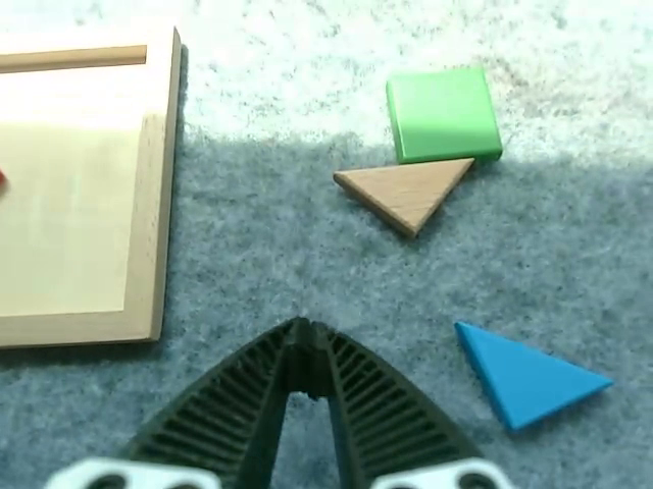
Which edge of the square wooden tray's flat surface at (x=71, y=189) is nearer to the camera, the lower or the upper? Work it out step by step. Normal (right, down, forward): [-0.06, -0.29, -0.95]
Result: Lower.
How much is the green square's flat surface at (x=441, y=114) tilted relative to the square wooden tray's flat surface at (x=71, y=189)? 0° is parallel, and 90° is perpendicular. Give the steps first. Normal (right, down, forward): [-0.06, -0.29, -0.95]
Other normal: [-0.06, -0.29, -0.95]
Result: 0°.
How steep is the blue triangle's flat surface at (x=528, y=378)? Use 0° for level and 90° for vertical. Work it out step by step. Normal (right, down, forward): [-0.05, -0.31, -0.95]
Up: [-0.05, -0.29, -0.96]
Result: 2°.
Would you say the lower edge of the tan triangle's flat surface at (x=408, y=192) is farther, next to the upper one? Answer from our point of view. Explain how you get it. Normal (right, down, forward): [-0.04, -0.30, -0.95]
Result: No.
